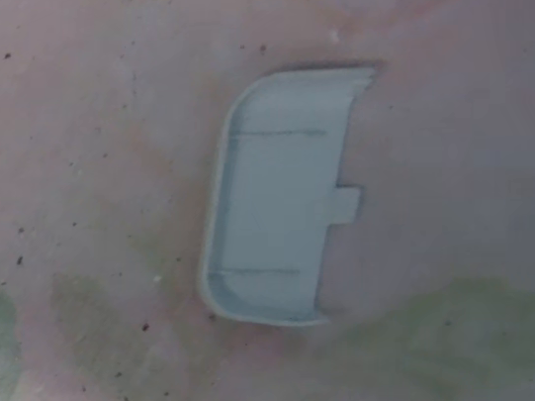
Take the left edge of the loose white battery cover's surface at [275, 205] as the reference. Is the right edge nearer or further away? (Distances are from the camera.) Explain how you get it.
Normal (right, down, forward): x=0.41, y=-0.13, z=-0.90
Result: further away
